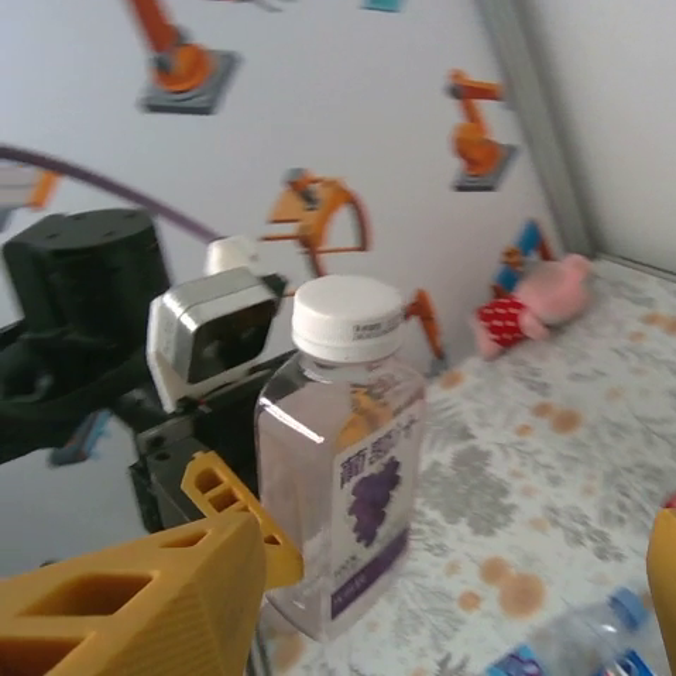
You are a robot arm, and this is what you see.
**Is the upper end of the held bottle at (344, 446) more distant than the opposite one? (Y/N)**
N

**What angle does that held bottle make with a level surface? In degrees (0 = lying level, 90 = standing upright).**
58 deg

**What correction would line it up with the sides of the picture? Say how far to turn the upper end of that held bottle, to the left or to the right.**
0 deg

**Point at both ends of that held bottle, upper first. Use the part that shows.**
(345, 275) and (343, 638)

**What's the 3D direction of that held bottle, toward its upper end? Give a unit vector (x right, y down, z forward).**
(0.00, -0.93, -0.36)

